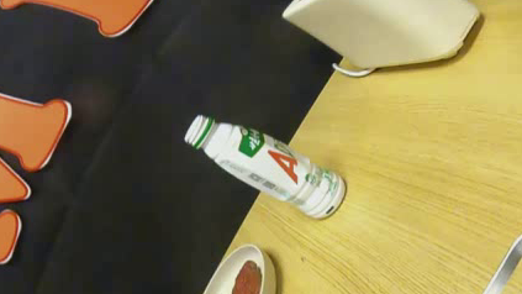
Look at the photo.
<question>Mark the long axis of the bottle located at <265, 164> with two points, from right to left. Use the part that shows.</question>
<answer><339, 206> and <188, 126></answer>
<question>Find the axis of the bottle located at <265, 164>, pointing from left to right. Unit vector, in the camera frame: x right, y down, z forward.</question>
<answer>x=0.84, y=0.52, z=0.17</answer>
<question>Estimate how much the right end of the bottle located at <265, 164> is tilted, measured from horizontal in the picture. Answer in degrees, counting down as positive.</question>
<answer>28</answer>
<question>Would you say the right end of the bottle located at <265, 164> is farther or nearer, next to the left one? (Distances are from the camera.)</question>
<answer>farther</answer>
